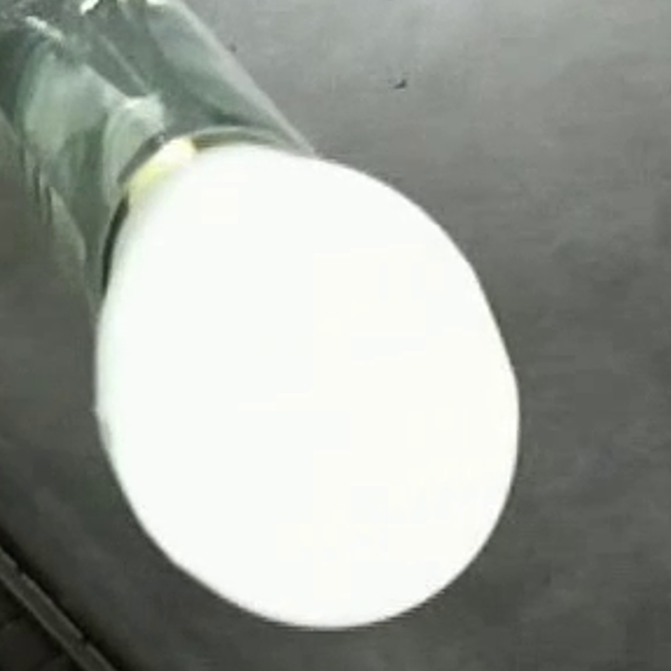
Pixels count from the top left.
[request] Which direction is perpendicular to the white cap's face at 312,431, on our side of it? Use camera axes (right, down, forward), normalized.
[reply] (0.26, 0.30, -0.92)
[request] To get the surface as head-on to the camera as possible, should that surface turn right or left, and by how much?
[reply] Turn it 15° left
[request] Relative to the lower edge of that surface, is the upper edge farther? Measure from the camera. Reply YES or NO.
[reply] NO
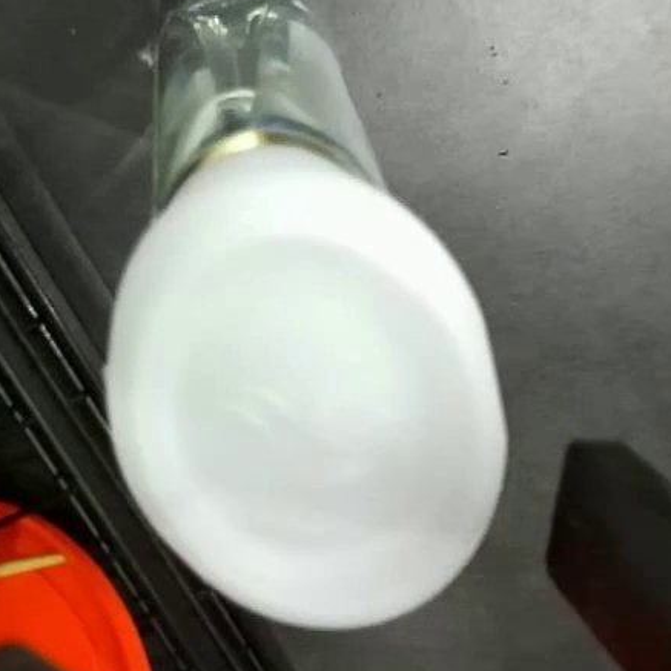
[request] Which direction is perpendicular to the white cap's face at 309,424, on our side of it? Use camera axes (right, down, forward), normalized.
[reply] (0.09, 0.35, -0.93)
